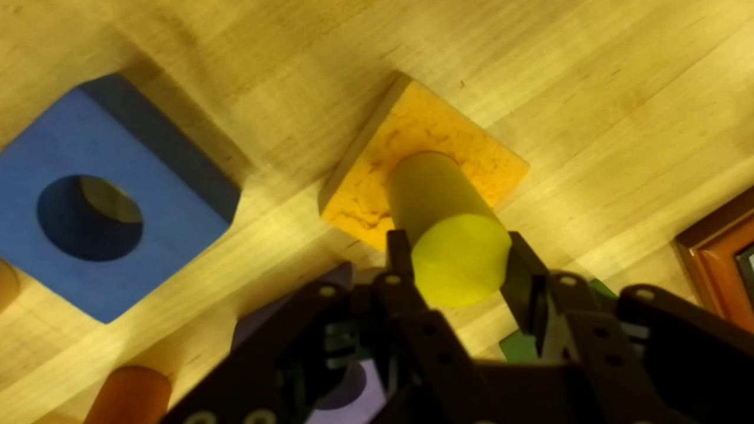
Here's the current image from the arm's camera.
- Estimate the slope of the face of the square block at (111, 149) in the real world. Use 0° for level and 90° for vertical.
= 0°
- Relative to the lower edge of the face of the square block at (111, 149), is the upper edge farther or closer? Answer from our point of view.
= Closer
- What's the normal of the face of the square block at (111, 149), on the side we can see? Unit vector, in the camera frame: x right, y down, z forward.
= [0.14, 0.41, -0.90]
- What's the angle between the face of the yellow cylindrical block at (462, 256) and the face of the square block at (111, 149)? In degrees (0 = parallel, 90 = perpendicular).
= 7°
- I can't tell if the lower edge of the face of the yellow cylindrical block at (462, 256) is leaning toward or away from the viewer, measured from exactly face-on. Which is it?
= Away from the viewer
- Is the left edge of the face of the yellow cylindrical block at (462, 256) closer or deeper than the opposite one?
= Closer
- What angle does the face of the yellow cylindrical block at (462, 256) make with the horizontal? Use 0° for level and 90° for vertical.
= 8°
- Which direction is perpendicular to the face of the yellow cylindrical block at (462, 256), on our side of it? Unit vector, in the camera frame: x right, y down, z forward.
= [0.10, 0.30, -0.95]
